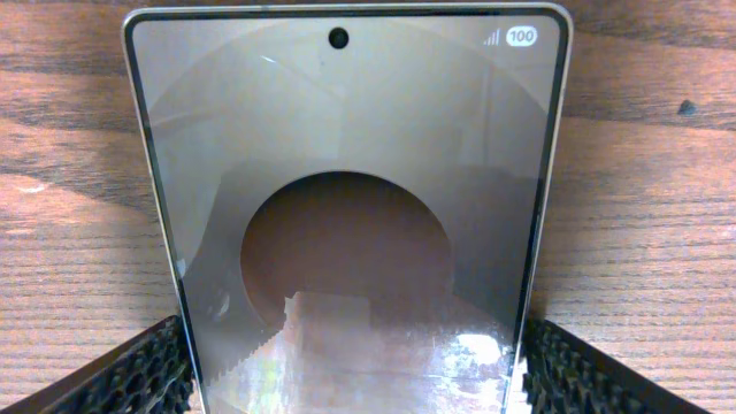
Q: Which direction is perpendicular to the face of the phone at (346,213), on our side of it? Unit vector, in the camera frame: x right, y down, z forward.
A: x=-0.02, y=0.39, z=-0.92
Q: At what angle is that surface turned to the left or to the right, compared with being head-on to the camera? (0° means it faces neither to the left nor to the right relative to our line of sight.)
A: 4° to the left
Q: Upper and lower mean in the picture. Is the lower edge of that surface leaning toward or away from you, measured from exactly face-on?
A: away from me
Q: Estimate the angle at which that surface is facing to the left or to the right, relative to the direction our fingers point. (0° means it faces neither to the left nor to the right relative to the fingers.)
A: 0°
